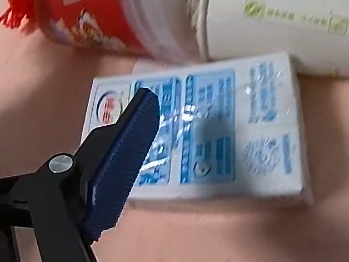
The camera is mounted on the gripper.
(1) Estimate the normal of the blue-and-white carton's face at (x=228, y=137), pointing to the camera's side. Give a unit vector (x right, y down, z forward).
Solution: x=-0.43, y=-0.25, z=-0.87
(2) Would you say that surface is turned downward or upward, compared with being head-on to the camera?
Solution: upward
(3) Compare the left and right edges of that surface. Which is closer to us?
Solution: the right edge
